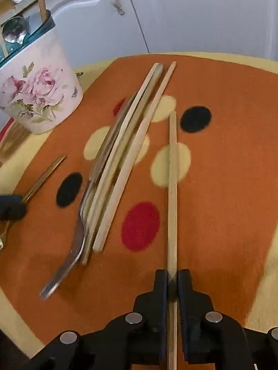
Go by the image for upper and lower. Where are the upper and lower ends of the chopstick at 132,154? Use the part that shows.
175,62 and 97,252

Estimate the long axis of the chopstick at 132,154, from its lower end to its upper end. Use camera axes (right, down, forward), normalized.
x=0.29, y=-0.86, z=0.41

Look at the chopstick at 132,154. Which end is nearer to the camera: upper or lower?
The lower end.

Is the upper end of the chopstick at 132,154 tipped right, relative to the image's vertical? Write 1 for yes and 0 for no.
1

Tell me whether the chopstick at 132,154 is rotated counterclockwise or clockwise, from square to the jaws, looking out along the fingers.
Clockwise.

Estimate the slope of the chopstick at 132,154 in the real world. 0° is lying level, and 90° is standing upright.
0 degrees.

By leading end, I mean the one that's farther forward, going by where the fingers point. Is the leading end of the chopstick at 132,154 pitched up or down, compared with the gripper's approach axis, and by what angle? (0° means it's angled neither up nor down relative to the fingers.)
Up by 58 degrees.

